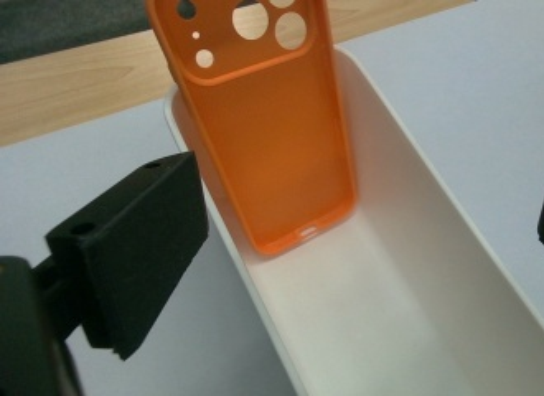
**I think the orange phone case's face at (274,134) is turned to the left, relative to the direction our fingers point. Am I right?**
no

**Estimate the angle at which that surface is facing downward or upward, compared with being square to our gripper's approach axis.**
17 degrees down

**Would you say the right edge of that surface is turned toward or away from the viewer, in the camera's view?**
away

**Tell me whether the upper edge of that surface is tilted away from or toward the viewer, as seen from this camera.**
toward

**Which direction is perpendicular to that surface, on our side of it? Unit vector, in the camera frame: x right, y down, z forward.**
[0.31, 0.50, -0.81]

